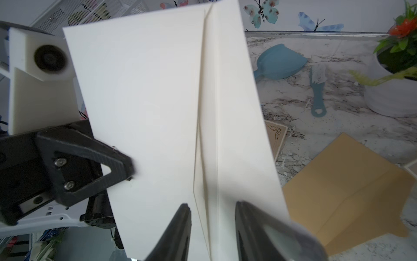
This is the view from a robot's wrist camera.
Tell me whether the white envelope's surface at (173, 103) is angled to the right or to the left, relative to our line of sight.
To the left
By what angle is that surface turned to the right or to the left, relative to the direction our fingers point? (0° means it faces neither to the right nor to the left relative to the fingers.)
To the left by 17°
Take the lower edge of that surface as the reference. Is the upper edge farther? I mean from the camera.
No
